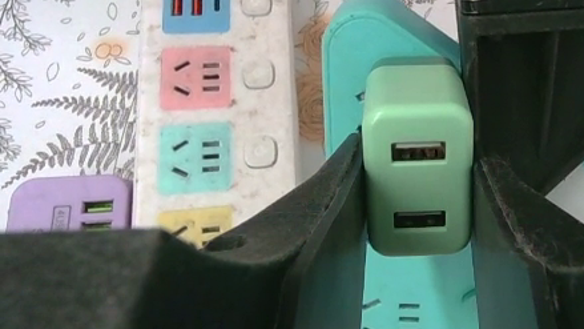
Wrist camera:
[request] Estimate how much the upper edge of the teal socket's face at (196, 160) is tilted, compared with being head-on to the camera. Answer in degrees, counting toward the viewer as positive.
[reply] -10
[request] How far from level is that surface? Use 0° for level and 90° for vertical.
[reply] 0°
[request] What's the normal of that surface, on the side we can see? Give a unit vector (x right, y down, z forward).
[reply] [-0.03, -0.17, -0.99]
